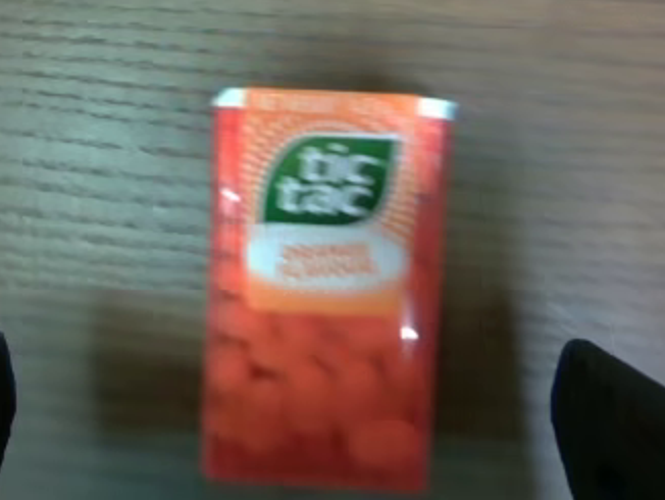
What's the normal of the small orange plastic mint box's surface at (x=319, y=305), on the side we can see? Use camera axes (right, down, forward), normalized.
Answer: (0.04, 0.16, -0.99)
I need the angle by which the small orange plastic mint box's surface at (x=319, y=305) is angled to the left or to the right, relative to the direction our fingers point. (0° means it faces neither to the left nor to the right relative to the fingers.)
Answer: to the right by 1 degree
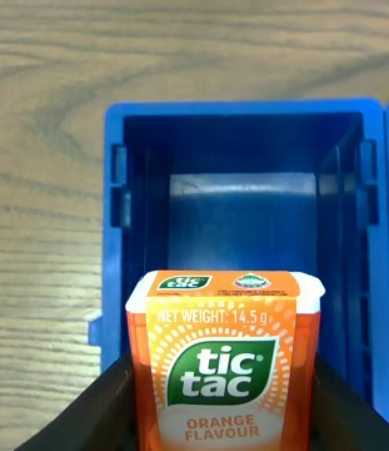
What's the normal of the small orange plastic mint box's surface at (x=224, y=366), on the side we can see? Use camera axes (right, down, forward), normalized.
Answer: (-0.08, 0.23, -0.97)
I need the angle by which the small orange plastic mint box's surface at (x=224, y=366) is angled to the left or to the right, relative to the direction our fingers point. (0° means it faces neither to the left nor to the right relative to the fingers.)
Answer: to the right by 2 degrees
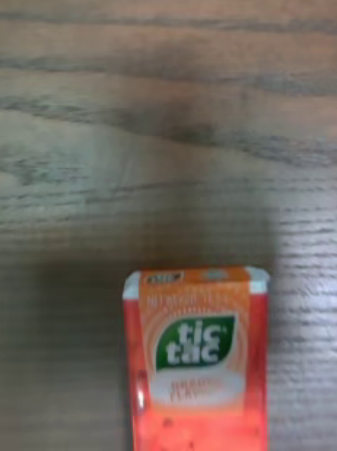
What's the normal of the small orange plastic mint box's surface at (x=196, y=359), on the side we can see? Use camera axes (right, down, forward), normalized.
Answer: (0.02, 0.19, -0.98)
